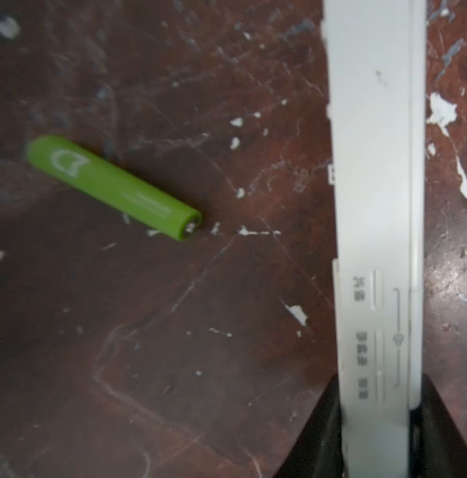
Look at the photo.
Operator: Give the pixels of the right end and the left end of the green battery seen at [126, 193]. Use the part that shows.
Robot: [193, 231] and [33, 140]
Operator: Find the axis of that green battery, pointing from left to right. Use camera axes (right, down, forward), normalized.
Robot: (0.82, 0.51, -0.27)
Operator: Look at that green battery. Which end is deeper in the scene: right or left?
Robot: left
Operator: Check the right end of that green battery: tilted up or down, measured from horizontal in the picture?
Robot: down
